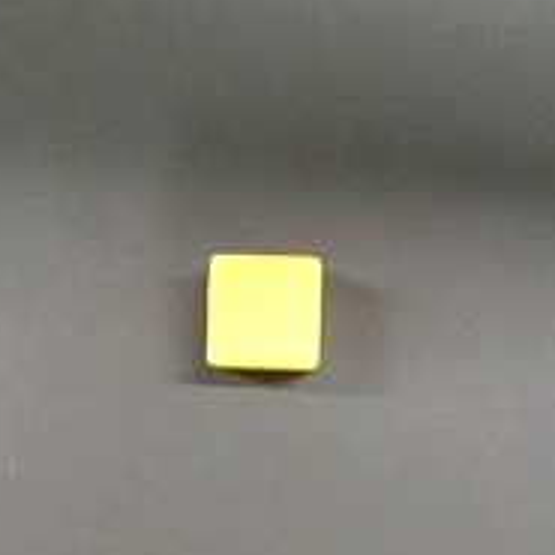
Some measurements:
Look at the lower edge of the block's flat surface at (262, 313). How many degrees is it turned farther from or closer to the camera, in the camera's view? 5° closer to the camera
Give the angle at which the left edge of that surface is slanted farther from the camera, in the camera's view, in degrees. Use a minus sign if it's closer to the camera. 1
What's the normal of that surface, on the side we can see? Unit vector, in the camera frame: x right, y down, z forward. x=0.00, y=-0.12, z=-0.99
